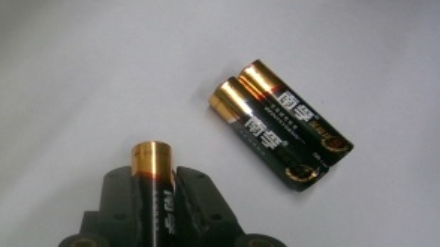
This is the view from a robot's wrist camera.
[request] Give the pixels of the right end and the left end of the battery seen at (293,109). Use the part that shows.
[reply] (343,156) and (246,65)
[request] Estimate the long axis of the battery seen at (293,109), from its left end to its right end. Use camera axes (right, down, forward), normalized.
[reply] x=0.68, y=0.71, z=-0.15
